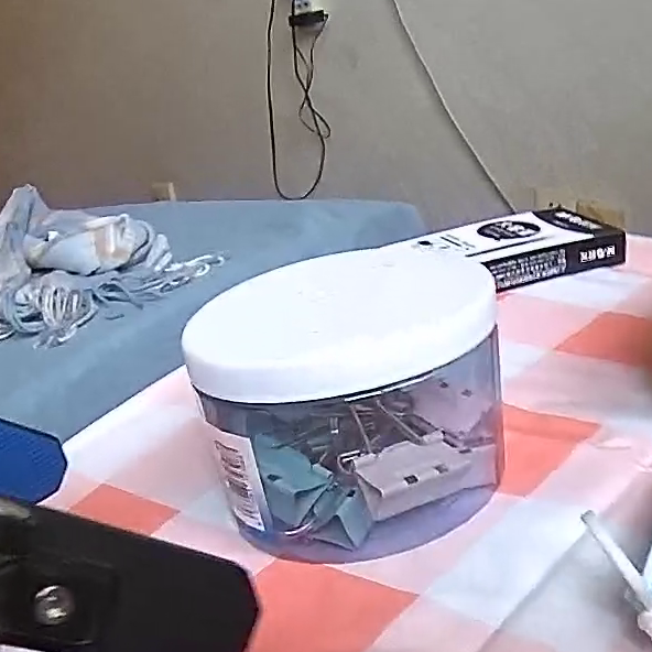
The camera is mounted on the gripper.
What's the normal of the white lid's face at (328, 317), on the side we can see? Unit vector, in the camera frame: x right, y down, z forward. [-0.18, -0.91, -0.37]
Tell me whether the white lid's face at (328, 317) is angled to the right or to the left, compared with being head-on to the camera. left
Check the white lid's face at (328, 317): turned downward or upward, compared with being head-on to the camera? up
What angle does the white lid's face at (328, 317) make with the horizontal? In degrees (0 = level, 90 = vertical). 2 degrees
